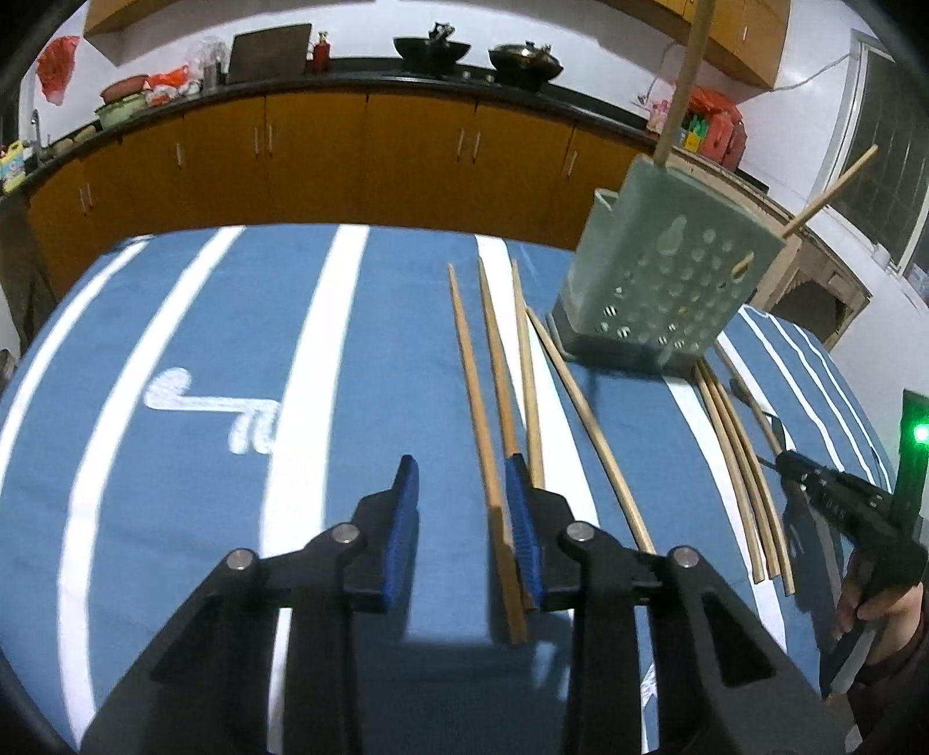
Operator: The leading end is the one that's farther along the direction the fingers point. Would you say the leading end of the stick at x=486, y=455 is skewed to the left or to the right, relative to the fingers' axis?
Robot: Left.
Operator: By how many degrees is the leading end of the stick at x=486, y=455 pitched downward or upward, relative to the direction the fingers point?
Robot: Up by 34°.
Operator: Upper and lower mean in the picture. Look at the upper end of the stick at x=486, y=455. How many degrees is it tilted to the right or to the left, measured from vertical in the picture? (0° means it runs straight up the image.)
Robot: Left by 10°.
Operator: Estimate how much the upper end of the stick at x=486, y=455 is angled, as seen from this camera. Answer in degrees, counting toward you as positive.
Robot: -38
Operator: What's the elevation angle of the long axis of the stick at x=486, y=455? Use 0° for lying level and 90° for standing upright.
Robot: 0°.
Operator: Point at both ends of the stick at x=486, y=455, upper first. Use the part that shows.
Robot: x=450, y=264 and x=519, y=643
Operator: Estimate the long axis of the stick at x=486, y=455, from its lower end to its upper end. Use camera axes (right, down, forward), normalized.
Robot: [-0.13, -0.76, 0.64]
